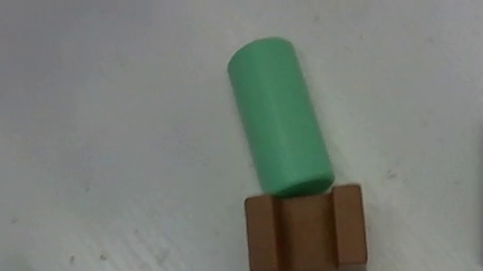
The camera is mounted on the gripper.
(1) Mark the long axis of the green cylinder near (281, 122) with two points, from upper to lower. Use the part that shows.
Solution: (259, 39) and (301, 198)
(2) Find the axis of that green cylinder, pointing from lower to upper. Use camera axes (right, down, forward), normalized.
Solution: [-0.23, -0.88, 0.42]
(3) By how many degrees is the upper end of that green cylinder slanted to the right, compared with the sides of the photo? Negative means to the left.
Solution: -15
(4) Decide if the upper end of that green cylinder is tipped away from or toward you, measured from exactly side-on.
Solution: Away from me
